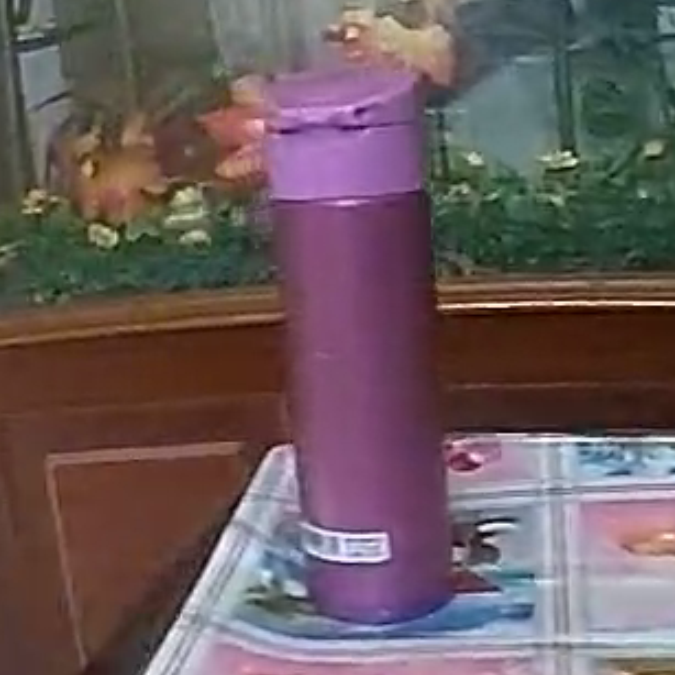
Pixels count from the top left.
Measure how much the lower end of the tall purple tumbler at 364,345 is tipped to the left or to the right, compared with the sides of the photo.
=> to the right by 6 deg
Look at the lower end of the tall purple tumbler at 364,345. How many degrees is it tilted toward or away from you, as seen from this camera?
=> away from me by 12 deg
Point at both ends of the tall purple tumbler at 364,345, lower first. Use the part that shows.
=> 393,624 and 332,69
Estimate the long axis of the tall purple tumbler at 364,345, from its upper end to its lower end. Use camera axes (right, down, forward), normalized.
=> [0.11, 0.97, 0.20]
